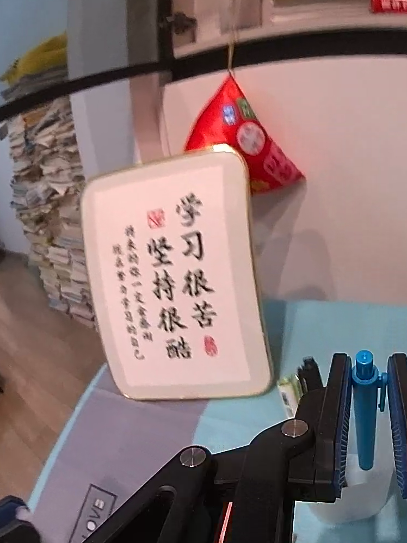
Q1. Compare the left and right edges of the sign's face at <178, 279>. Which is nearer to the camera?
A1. the right edge

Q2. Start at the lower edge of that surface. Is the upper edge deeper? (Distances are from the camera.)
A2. no

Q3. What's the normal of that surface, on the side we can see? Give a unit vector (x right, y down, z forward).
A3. x=-0.31, y=0.14, z=-0.94

